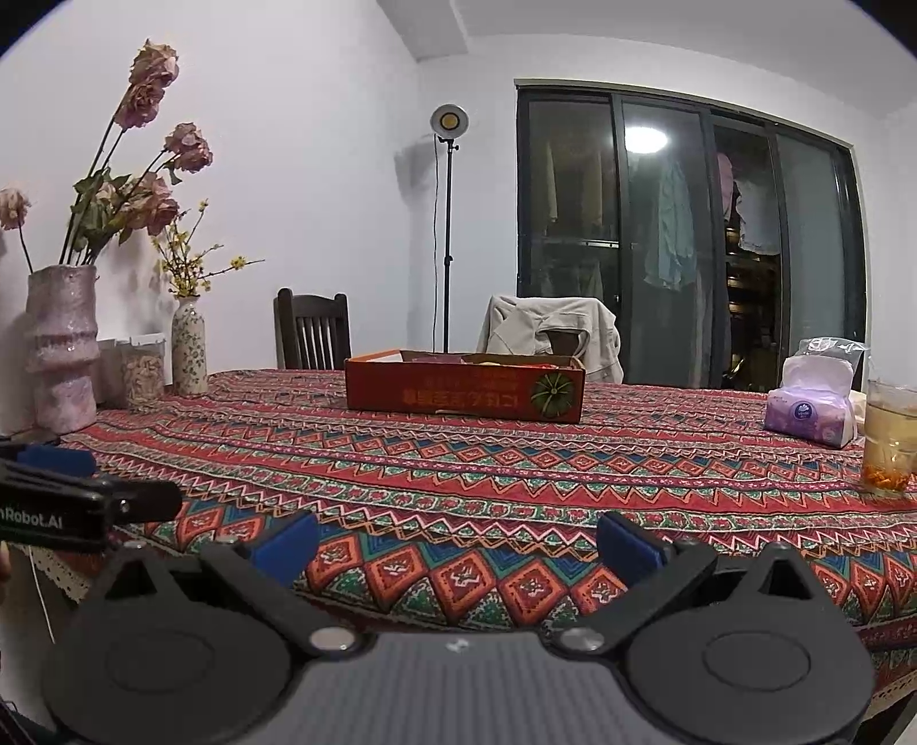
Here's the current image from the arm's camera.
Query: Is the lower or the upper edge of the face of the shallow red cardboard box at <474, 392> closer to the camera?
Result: upper
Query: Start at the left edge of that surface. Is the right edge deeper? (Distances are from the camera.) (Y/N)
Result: N
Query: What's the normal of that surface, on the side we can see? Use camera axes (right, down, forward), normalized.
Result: [-0.21, 0.16, -0.97]
